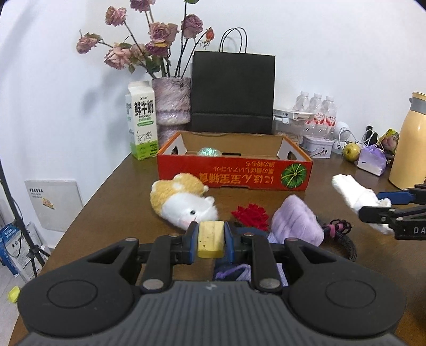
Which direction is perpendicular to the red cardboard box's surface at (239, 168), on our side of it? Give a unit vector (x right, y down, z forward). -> x=-0.05, y=0.44, z=-0.90
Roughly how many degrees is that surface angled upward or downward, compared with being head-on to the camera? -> down by 25 degrees
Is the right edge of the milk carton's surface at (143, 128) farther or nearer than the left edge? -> farther
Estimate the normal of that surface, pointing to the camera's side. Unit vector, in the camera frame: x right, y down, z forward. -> x=0.61, y=0.32, z=-0.72
